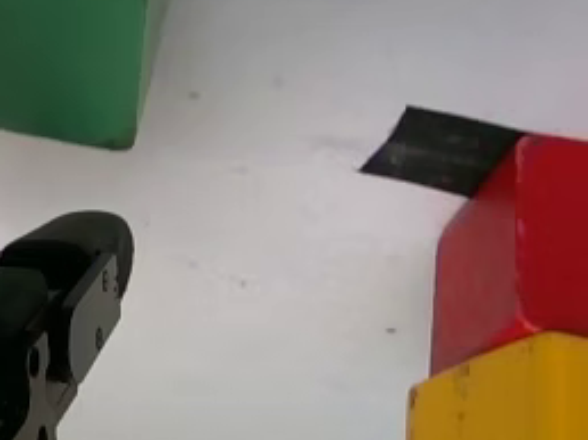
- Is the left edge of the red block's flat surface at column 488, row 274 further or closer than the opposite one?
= Further
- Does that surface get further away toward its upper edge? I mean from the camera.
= Yes
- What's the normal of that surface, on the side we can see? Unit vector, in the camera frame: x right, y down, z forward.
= x=-0.96, y=-0.24, z=-0.12
